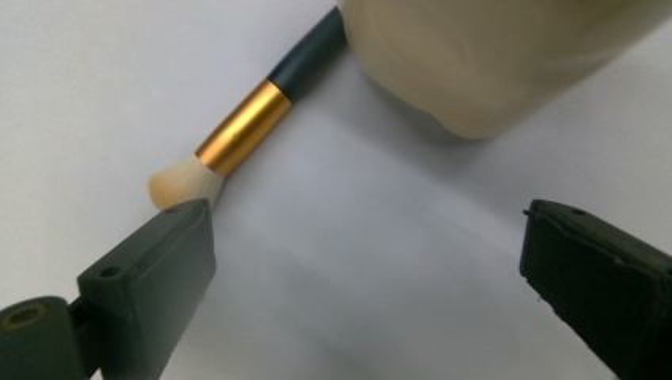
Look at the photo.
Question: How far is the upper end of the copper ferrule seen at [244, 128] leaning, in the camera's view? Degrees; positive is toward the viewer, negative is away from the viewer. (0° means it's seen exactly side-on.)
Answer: -1

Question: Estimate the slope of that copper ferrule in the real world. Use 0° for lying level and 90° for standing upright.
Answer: 5 degrees

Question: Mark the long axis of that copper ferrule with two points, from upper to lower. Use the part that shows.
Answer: [278, 89] and [209, 168]

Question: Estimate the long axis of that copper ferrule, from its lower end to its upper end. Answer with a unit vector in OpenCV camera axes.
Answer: x=0.65, y=-0.76, z=0.06

